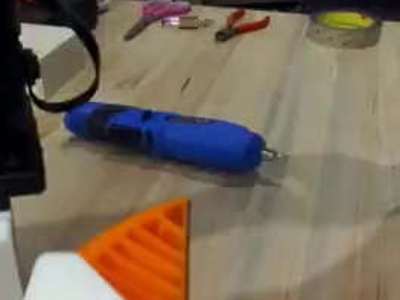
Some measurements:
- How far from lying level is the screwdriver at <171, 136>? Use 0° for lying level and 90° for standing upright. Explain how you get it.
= Ends: right <276, 158>; left <65, 113>
Axis, left to right (right, down, forward): x=0.91, y=0.20, z=-0.36
Up: x=0.02, y=-0.86, z=-0.51
Result: 2 deg
